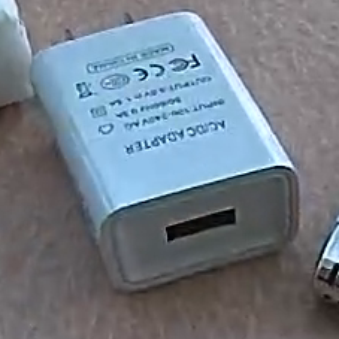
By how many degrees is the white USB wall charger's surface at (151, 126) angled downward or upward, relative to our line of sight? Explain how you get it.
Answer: Normal (right, down, forward): [-0.10, -0.68, -0.73]
Result: 46° upward.
